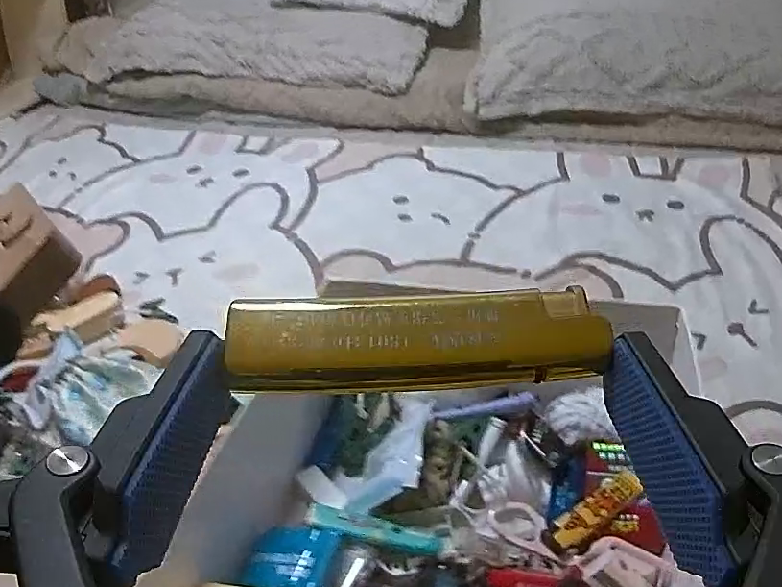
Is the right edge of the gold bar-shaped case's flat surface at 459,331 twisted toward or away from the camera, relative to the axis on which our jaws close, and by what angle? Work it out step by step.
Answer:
Normal (right, down, forward): (-0.06, -0.42, -0.90)
Line between the fingertips: (1.00, 0.01, -0.05)
Result: 1 degree toward
